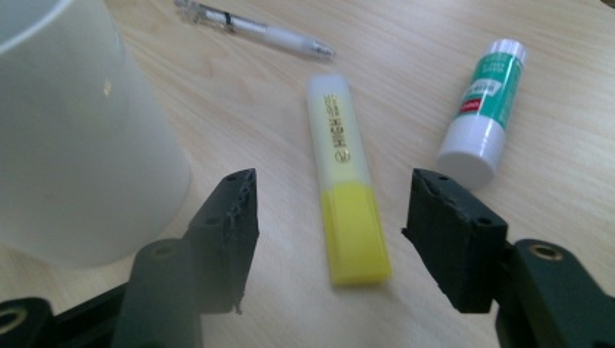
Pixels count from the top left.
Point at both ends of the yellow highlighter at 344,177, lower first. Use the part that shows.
362,283 and 326,73
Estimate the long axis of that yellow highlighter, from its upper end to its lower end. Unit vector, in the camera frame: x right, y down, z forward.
(0.07, 0.81, -0.59)
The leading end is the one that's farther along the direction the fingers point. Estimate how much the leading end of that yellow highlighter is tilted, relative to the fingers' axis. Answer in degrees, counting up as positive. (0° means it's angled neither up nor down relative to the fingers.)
37
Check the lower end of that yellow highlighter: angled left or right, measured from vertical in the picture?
Right.
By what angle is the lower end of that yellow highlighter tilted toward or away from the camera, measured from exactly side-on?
Toward the camera by 39 degrees.
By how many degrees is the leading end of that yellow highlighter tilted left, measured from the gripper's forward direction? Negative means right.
5
